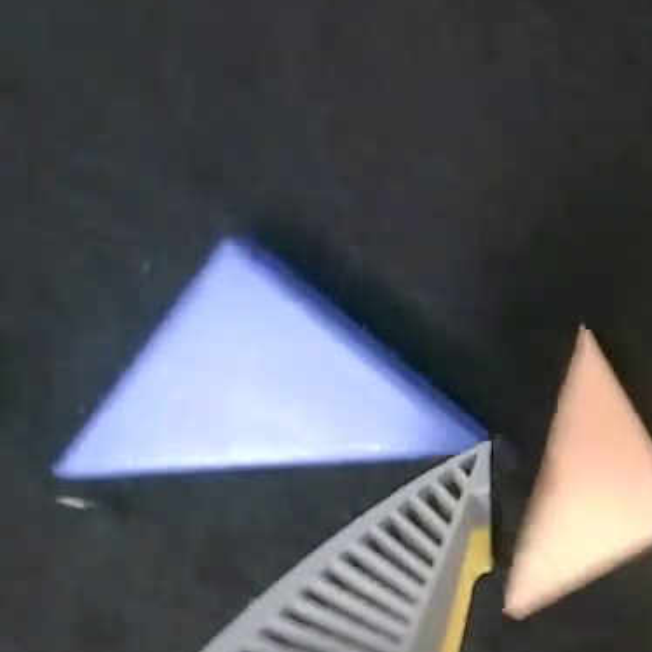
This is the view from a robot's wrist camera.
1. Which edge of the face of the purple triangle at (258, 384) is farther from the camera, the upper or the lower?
The lower edge
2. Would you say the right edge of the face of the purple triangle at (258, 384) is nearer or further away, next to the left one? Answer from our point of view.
Nearer
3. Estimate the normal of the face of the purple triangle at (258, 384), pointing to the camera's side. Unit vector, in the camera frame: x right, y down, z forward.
[-0.24, 0.24, -0.94]
